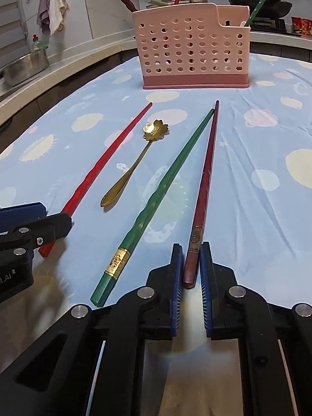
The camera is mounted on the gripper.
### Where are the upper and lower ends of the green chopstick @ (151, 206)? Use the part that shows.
(214, 109) and (94, 305)

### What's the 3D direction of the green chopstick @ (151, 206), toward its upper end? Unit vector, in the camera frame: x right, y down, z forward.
(0.43, -0.73, 0.53)

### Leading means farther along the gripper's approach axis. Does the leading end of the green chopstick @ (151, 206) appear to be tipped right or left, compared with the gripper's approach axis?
Right.

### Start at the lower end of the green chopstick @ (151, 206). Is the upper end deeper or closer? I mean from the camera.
Deeper.

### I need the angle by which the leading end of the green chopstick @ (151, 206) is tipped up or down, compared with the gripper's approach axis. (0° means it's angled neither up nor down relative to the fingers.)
34° up.

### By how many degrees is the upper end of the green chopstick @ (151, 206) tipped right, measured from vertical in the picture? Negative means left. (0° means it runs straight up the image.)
31

